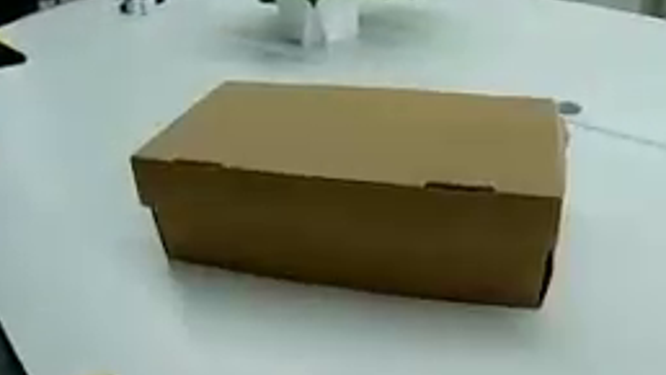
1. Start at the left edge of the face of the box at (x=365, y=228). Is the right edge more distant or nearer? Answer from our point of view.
nearer
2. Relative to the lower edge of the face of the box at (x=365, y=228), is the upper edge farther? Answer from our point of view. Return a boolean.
false
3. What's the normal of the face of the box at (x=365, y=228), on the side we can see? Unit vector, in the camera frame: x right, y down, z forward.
(-0.31, 0.55, -0.77)
